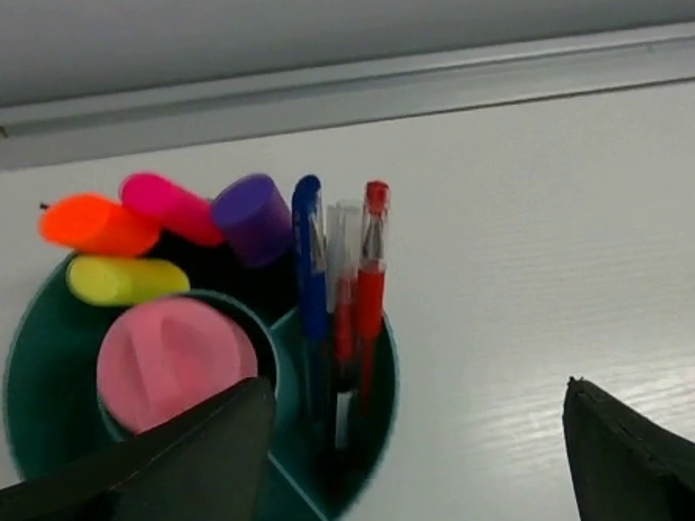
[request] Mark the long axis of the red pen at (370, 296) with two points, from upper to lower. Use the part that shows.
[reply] (377, 181) and (364, 411)
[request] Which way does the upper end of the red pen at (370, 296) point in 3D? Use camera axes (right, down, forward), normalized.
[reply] [0.03, -0.86, -0.51]
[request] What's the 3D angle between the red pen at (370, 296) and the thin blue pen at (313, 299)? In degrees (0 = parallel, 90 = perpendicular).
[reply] 2°
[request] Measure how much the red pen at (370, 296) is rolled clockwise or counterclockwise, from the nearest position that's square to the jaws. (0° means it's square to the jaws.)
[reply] 7° clockwise
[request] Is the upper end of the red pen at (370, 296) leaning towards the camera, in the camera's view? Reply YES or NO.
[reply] YES
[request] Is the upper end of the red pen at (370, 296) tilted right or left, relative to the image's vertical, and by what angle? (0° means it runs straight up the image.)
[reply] 3° right
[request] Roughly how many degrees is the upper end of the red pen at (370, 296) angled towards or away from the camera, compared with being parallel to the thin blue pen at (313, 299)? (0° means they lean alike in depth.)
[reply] 1° away from the camera
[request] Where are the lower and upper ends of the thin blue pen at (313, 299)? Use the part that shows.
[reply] (318, 422) and (308, 175)
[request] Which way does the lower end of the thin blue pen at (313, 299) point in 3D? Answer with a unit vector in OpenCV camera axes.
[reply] [0.00, 0.85, 0.52]
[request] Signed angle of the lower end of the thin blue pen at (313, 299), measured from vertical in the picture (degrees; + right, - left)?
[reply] 2
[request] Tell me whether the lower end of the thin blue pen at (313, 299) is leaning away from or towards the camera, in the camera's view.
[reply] Away from the camera
